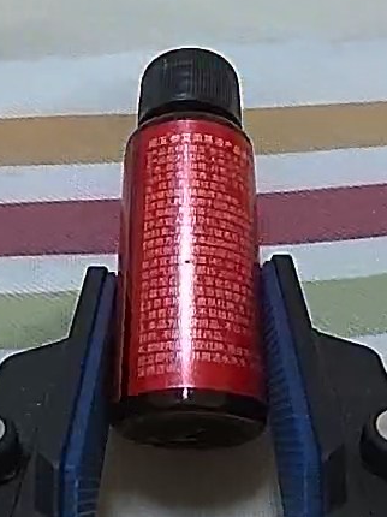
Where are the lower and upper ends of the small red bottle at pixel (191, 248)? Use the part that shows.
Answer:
(186, 447) and (195, 48)
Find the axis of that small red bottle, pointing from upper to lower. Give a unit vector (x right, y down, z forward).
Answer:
[-0.02, 0.86, -0.51]
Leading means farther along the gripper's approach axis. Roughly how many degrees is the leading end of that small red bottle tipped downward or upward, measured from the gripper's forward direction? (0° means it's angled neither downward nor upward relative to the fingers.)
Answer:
32 deg up
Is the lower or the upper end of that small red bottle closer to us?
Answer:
lower
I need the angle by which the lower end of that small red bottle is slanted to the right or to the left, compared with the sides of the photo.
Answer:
1 deg left
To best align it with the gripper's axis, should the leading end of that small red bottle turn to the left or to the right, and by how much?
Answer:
turn it 2 deg left
